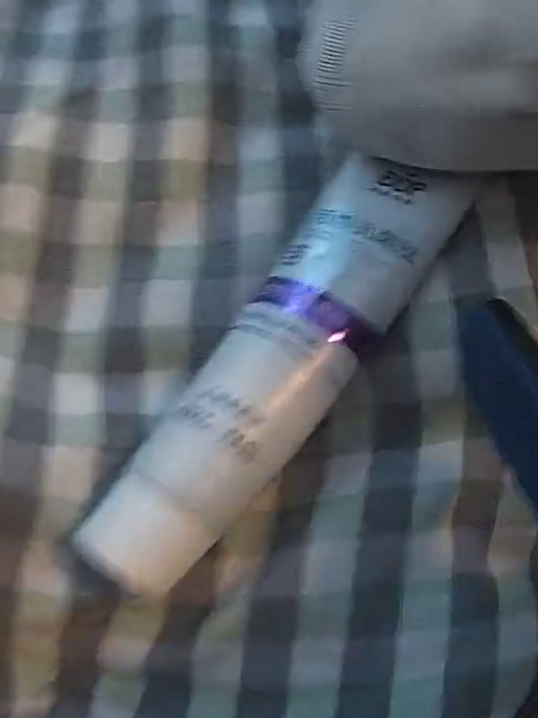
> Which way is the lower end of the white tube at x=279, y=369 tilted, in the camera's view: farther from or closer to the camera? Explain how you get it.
Ends: lower x=108, y=577; upper x=431, y=143
Axis, upper to lower (right, down, forward): (-0.56, 0.77, -0.31)
Result: closer
